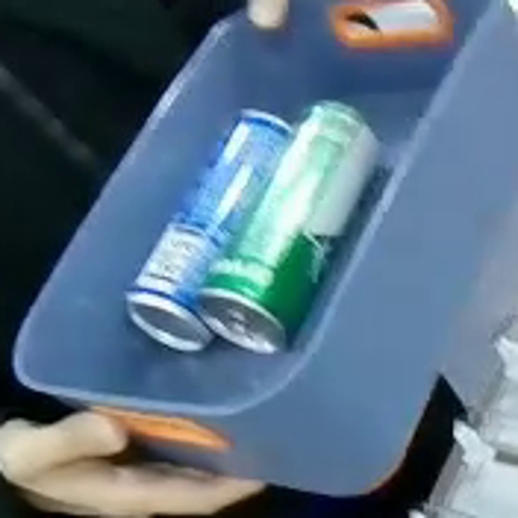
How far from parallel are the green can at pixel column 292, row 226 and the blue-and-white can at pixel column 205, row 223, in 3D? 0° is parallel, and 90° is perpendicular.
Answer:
4°
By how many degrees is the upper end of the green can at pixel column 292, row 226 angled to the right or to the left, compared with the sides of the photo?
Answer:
Right by 28°
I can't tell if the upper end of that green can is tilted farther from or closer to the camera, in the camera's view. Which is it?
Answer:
Farther
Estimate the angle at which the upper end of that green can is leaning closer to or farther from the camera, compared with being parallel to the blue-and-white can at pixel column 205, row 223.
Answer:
Farther by 3°
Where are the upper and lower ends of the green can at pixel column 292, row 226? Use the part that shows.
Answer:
column 356, row 111 and column 232, row 343
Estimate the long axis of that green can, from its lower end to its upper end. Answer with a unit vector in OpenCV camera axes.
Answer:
(0.41, -0.80, 0.43)
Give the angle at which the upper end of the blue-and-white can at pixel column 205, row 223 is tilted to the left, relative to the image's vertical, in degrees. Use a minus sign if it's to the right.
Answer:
-31
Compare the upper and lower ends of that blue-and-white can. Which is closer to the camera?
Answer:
Lower
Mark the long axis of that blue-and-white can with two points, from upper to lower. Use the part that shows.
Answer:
column 273, row 115 and column 141, row 333
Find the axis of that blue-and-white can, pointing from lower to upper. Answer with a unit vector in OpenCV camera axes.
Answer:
(0.45, -0.81, 0.38)
